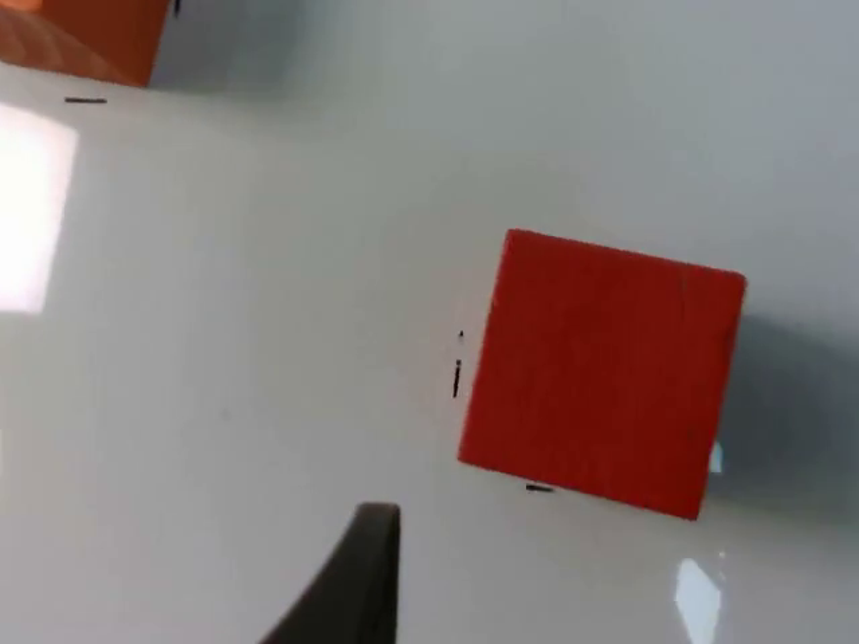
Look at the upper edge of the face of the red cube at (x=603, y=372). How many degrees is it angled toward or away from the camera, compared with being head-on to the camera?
away by 2°

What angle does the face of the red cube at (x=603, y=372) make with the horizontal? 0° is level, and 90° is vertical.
2°

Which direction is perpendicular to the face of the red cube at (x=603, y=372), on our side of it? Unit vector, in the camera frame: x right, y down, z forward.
x=-0.16, y=-0.10, z=-0.98

